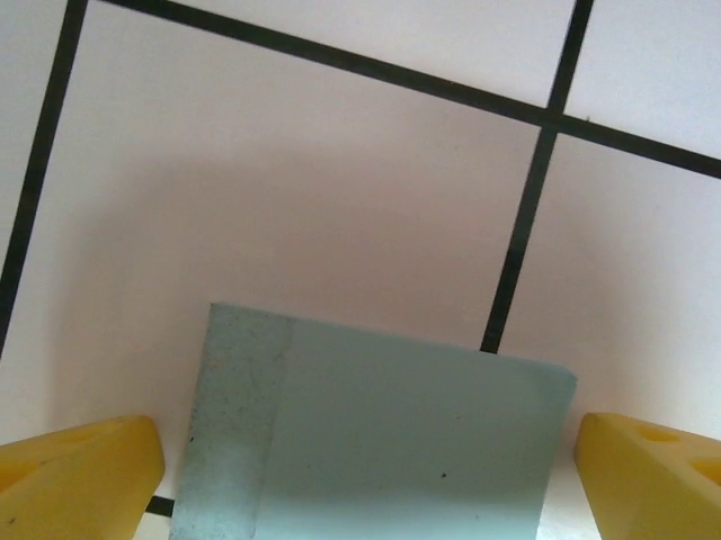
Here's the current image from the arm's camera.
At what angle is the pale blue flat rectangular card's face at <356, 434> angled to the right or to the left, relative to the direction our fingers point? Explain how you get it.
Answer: Normal (right, down, forward): x=0.04, y=0.03, z=-1.00
Fingers: x=0.00, y=-0.44, z=0.90
Result: Right by 3°.
